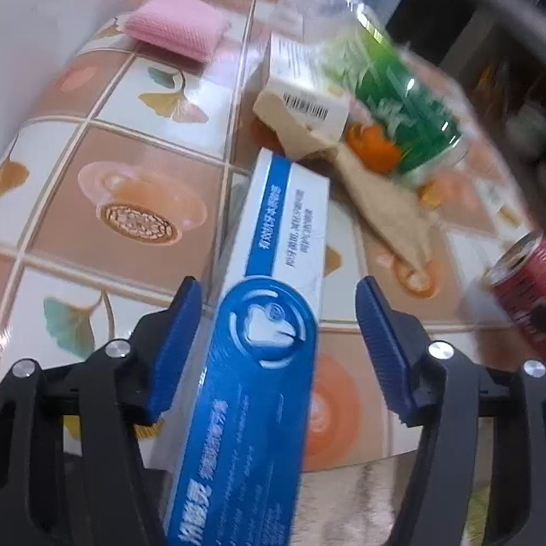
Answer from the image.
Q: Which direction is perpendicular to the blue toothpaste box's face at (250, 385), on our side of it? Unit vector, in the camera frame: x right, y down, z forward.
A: x=0.33, y=-0.47, z=-0.82
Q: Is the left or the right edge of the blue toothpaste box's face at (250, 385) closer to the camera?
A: The left edge
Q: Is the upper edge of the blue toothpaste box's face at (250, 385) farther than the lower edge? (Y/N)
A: Y
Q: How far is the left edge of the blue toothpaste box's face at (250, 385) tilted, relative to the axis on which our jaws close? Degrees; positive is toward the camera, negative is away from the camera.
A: 18
